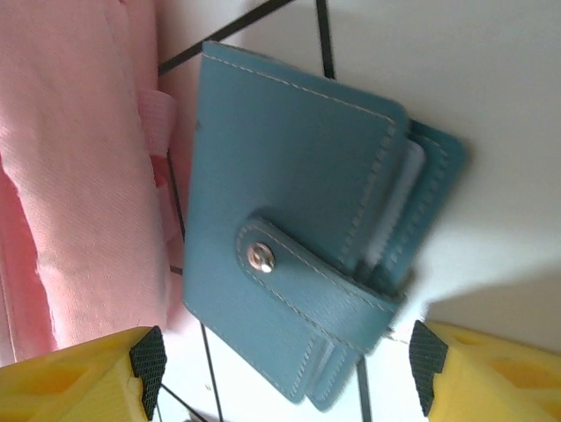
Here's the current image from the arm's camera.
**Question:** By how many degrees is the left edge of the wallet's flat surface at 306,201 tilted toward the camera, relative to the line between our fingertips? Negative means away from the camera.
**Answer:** -40

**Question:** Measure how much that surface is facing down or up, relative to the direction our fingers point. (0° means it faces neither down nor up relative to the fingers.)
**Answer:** Up by 8 degrees

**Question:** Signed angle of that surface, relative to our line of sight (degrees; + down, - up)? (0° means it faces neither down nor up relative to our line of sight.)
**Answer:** 17

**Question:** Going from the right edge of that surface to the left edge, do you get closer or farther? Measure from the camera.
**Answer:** Farther

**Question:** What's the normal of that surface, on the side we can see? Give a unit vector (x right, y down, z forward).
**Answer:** [-0.64, 0.25, -0.72]

